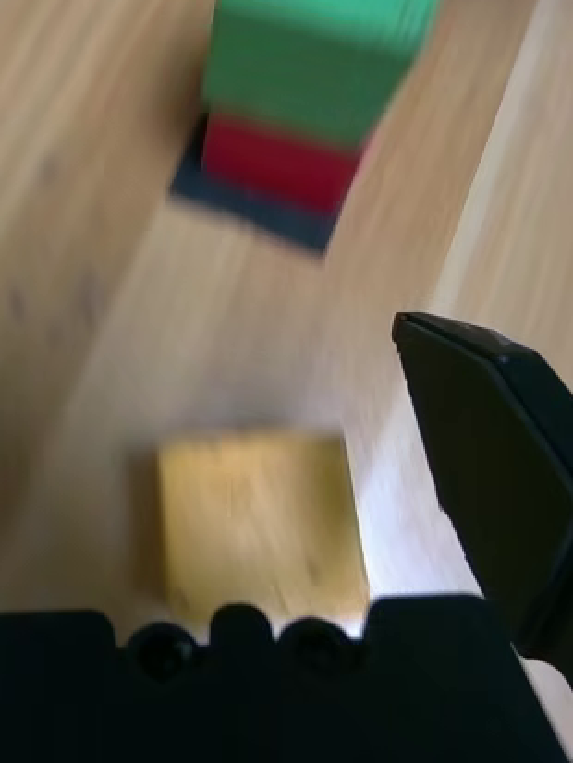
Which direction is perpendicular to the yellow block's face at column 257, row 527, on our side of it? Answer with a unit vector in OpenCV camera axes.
(0.19, -0.23, -0.95)
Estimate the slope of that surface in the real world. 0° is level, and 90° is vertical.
1°
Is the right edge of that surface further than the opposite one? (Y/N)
Y
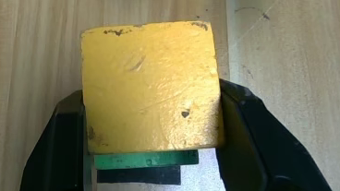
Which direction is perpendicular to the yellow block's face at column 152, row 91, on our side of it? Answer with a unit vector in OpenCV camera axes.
(0.10, -0.15, -0.98)
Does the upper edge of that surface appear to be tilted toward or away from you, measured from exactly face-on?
Away
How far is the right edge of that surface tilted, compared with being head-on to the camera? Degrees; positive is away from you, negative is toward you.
3
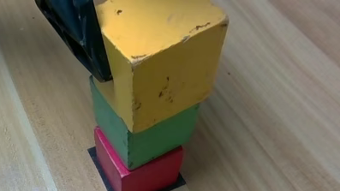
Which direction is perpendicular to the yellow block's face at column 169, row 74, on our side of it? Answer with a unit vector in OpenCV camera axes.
(0.55, 0.55, -0.62)
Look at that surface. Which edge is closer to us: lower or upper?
Upper
